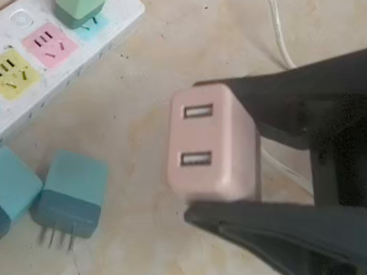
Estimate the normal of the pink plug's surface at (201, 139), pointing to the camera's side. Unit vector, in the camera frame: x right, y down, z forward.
x=-0.40, y=-0.35, z=-0.84
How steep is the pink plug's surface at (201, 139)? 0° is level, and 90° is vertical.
47 degrees
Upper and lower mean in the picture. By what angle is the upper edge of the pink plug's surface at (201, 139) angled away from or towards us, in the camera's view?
away from us by 22 degrees
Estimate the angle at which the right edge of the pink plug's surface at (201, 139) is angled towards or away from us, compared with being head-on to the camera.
towards us by 24 degrees
